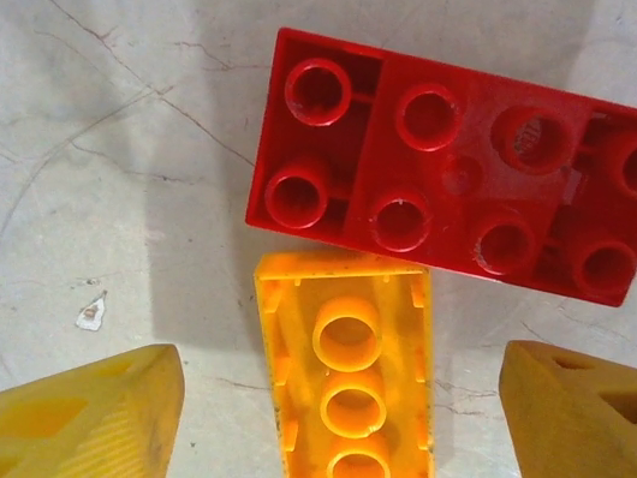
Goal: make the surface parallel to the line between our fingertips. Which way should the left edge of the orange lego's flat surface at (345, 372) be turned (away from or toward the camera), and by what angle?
Turn it toward the camera by 3 degrees.

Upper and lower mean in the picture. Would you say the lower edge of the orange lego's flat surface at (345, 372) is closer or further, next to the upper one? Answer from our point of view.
Further.

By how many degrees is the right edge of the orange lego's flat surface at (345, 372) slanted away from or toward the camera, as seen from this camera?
Toward by 3 degrees.

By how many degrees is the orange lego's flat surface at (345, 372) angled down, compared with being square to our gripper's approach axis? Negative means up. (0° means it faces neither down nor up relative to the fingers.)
-11

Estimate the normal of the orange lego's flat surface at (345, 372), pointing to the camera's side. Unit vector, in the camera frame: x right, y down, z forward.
(-0.09, 0.35, -0.93)

